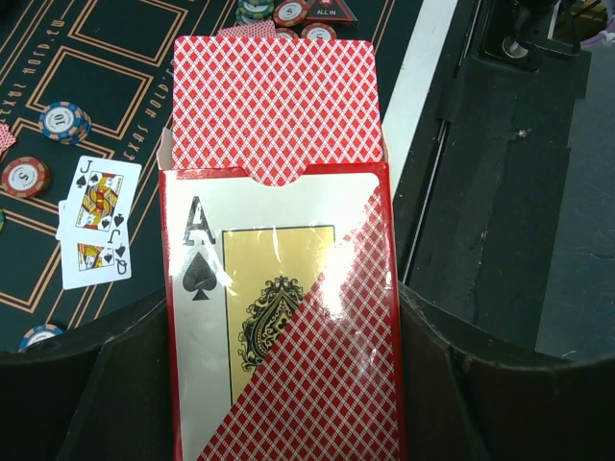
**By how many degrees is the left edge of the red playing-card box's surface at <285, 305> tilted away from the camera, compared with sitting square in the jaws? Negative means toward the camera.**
-5

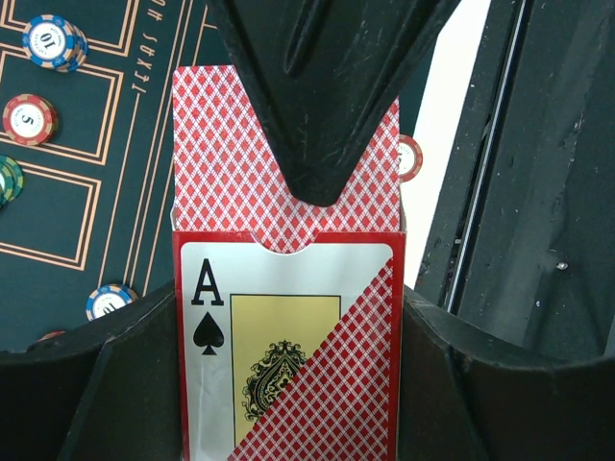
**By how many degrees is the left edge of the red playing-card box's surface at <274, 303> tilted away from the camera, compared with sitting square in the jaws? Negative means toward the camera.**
2

